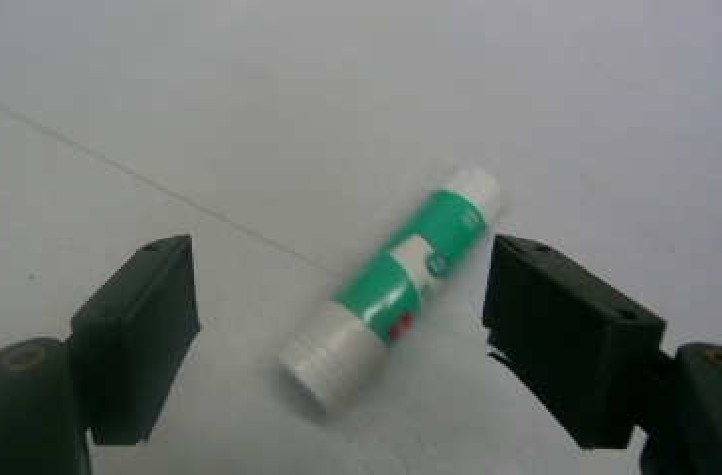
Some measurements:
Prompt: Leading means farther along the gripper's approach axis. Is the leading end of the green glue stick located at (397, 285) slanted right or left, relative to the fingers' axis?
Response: right

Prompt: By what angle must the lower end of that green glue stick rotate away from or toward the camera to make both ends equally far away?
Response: turn it away from the camera by 22°

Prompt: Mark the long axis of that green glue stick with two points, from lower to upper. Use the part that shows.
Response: (304, 390) and (492, 177)

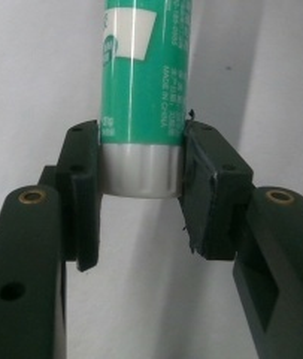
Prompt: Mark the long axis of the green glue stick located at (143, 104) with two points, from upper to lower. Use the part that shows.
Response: (151, 0) and (136, 197)

